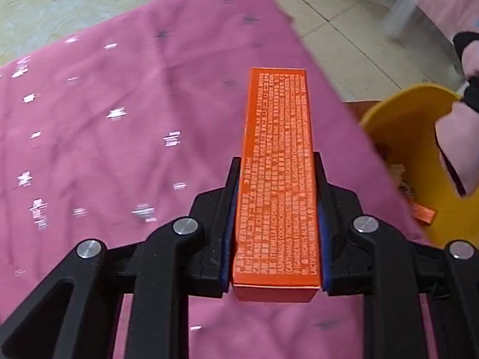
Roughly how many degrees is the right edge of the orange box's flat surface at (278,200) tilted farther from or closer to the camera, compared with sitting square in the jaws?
0°.

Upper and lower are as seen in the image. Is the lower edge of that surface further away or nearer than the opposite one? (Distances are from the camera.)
Nearer.

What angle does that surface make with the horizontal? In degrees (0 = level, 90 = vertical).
19°.

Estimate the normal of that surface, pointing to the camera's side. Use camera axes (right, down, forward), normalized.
[-0.07, -0.54, -0.84]

